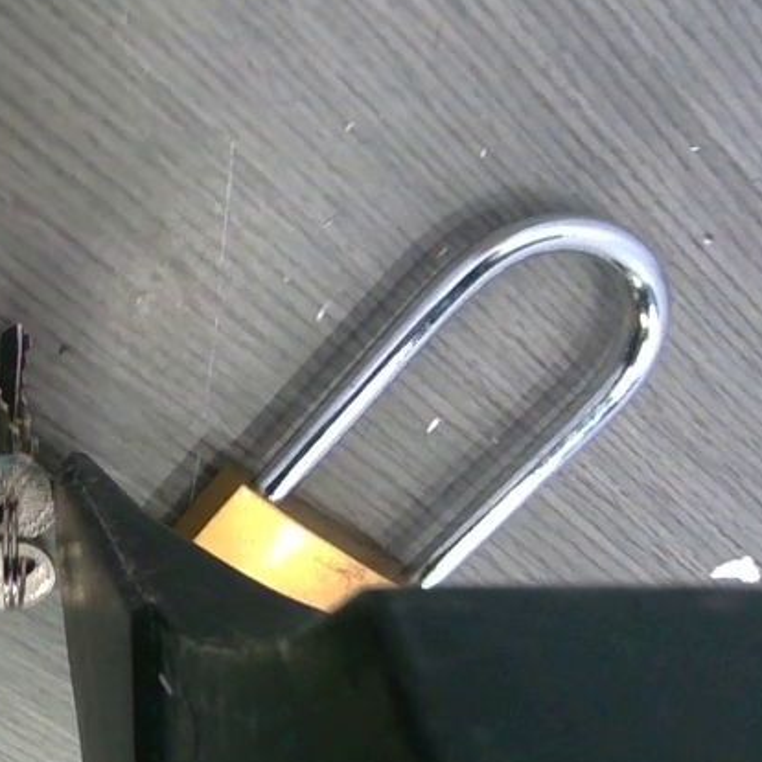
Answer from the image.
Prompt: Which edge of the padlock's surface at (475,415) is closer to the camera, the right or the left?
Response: Left

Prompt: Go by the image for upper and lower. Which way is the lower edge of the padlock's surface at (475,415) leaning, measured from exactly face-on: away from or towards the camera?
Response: Away

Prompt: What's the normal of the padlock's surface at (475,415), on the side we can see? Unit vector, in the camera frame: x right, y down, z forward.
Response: x=0.43, y=0.42, z=-0.80

